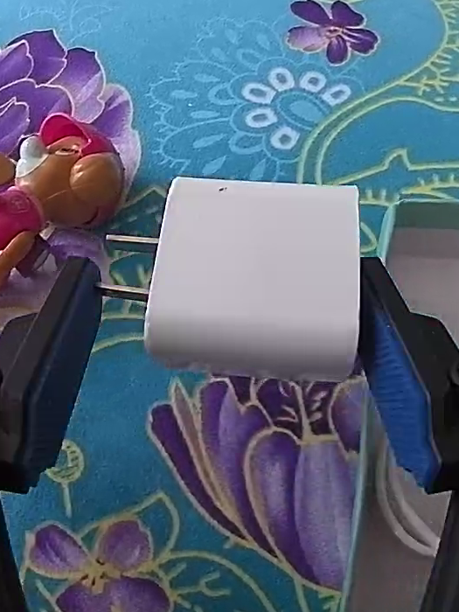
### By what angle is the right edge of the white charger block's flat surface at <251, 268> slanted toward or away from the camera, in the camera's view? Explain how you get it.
Normal (right, down, forward): (-0.07, -0.33, -0.94)
Result: 2° toward

